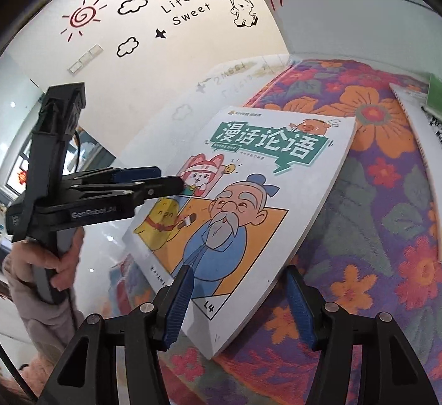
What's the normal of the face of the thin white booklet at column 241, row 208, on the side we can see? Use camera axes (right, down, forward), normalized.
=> x=-0.50, y=-0.50, z=-0.71
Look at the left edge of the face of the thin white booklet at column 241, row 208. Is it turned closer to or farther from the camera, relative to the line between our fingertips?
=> Farther.
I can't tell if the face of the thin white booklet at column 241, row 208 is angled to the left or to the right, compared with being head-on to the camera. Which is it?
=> Left.
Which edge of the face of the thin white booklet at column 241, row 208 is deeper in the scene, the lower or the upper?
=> Upper.
